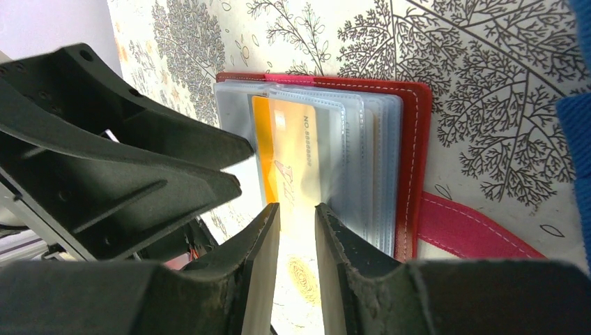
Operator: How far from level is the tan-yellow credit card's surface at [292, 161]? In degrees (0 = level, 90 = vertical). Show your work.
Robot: Normal (right, down, forward): [-0.76, 0.32, -0.56]
Up: [-0.78, 0.30, -0.56]
Result: 2 degrees
